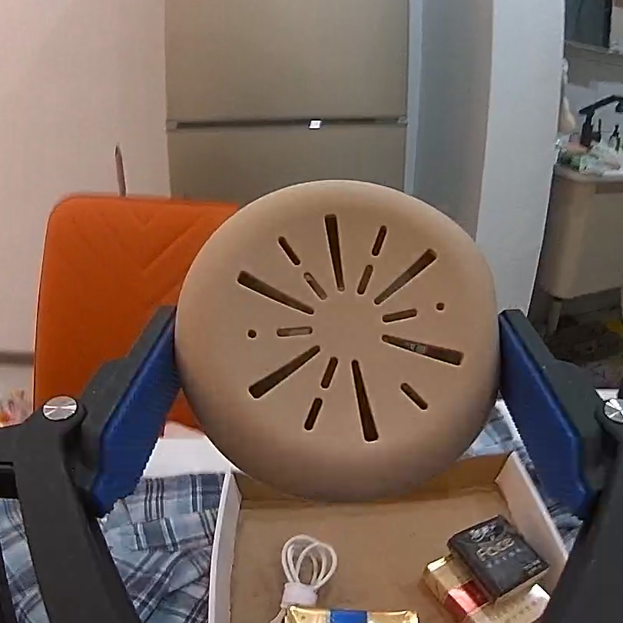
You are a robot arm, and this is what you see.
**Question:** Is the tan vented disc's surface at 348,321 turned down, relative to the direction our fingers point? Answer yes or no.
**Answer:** no

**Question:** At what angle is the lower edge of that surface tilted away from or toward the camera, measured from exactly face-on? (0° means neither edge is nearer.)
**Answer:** toward by 13 deg

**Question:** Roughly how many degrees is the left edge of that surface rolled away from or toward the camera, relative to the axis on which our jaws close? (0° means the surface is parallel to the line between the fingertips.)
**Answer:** toward by 1 deg

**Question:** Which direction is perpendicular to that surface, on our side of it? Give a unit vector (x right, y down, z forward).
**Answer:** x=-0.01, y=-0.24, z=-0.97

